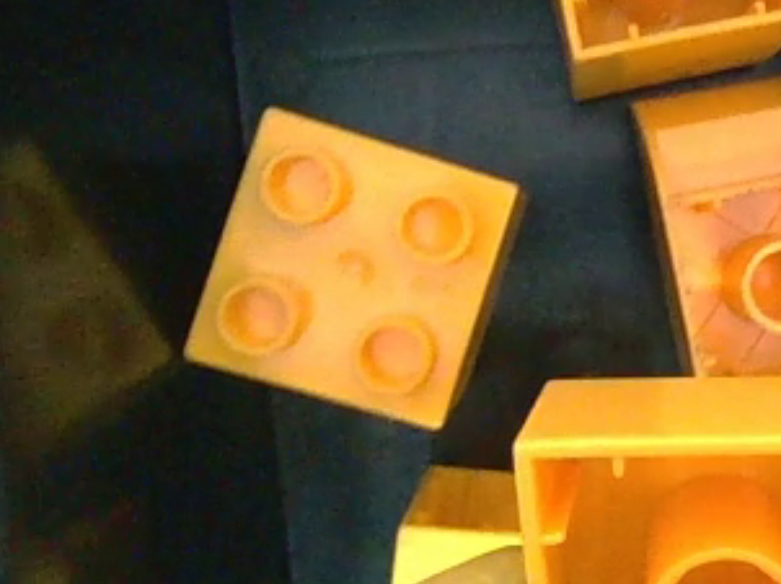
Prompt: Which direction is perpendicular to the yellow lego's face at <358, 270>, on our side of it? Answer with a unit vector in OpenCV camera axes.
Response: x=-0.15, y=0.06, z=-0.99

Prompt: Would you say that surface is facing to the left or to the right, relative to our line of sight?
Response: to the left

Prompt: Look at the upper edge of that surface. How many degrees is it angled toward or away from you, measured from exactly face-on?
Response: 3 degrees toward me

